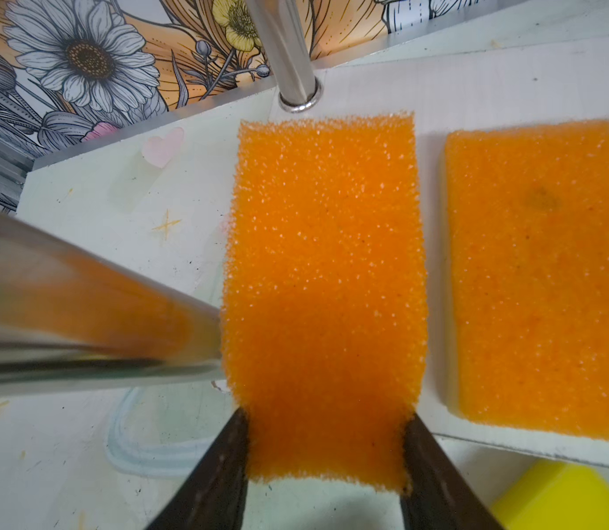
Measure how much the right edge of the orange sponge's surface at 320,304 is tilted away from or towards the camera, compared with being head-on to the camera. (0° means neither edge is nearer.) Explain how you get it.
Normal (right, down, forward): x=-0.11, y=-0.24, z=-0.97
Result: Towards by 3 deg

